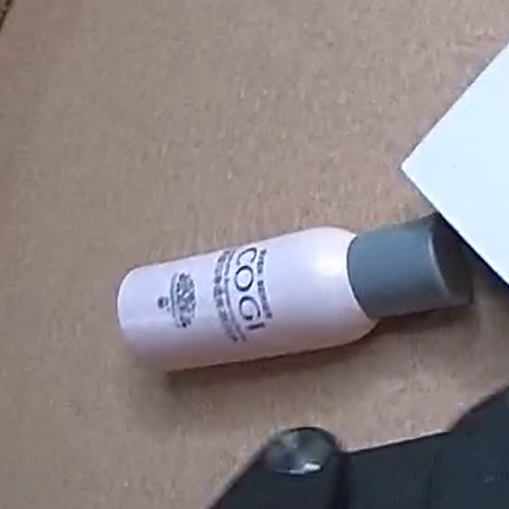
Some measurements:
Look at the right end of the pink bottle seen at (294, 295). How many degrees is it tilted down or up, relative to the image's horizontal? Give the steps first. Ends: right (470, 256); left (119, 328)
Result: 12 degrees up
